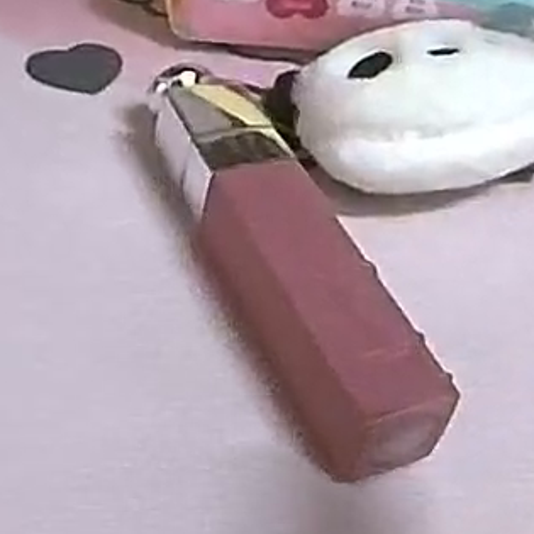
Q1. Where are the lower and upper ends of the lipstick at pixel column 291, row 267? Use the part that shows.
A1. column 399, row 471 and column 184, row 62

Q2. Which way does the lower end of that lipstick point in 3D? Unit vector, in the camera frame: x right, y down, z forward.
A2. (0.36, 0.73, -0.58)

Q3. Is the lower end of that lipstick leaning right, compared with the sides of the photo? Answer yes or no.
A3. yes

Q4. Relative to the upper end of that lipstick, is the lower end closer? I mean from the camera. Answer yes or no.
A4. yes

